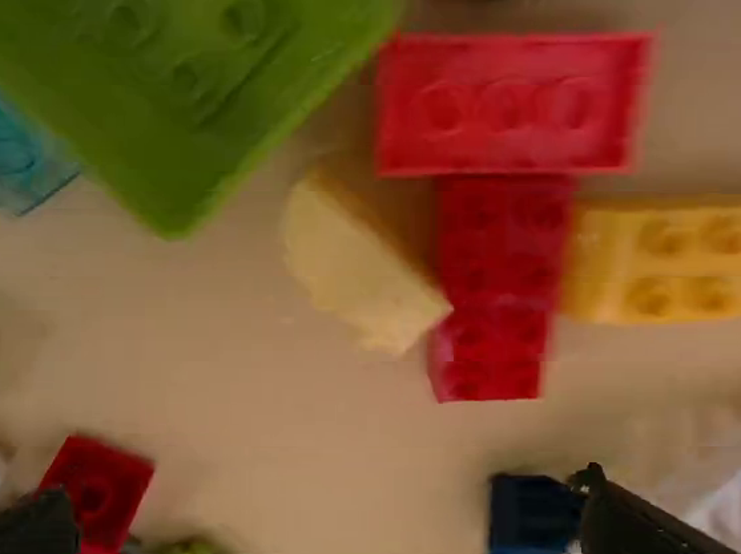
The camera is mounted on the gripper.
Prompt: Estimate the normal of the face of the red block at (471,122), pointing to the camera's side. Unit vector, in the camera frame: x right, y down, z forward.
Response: x=0.03, y=0.29, z=-0.96

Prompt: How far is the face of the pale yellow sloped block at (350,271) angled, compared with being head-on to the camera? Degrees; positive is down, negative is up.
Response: 18

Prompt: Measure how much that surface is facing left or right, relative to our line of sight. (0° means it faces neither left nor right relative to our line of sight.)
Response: 2 degrees right

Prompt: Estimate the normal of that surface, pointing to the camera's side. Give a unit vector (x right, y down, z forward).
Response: x=0.06, y=0.32, z=-0.94

